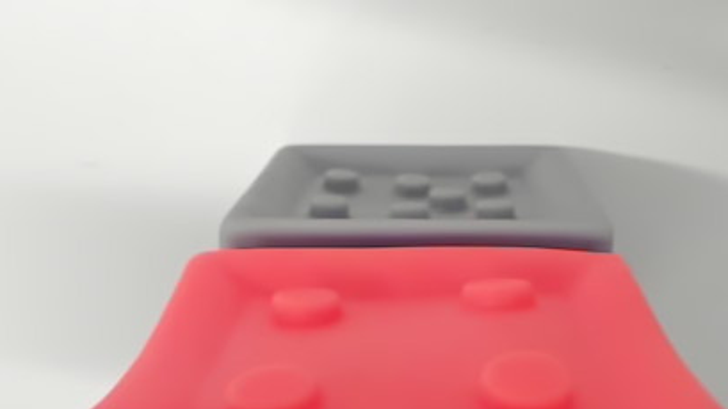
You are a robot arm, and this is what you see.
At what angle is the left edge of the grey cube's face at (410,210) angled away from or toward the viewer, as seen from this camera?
toward the viewer by 1 deg
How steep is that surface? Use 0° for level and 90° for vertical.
89 deg
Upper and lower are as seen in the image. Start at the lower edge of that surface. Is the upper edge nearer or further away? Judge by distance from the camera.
further away
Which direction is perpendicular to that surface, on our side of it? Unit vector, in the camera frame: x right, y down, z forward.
[-0.01, -0.97, -0.23]
